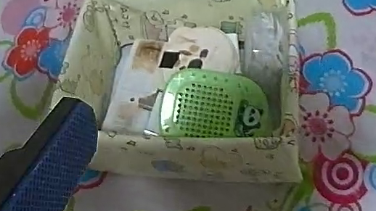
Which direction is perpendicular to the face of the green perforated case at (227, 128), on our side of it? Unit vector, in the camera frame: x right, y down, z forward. (-0.04, -0.01, -1.00)
